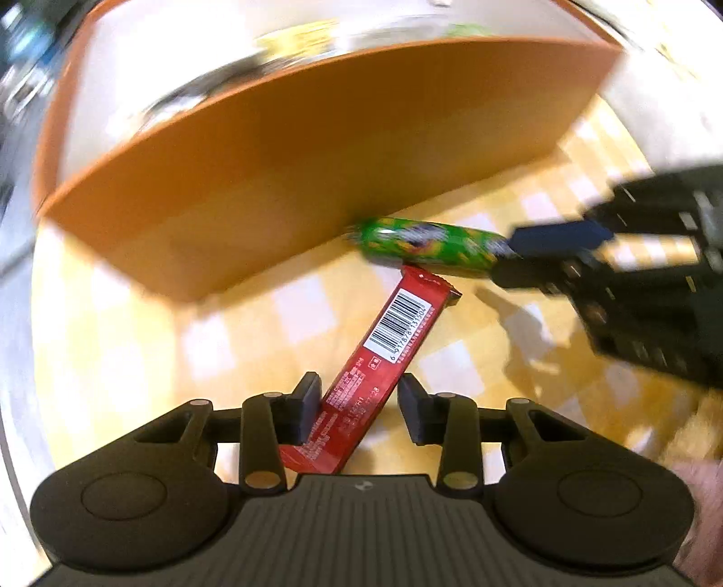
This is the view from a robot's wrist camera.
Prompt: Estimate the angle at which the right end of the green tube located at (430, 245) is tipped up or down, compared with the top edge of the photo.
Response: 10 degrees down

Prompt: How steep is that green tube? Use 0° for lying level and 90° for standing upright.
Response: 2 degrees

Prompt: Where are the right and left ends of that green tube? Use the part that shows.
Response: (510, 261) and (349, 232)

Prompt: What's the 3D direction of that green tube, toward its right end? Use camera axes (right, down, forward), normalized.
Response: (0.99, 0.16, -0.01)

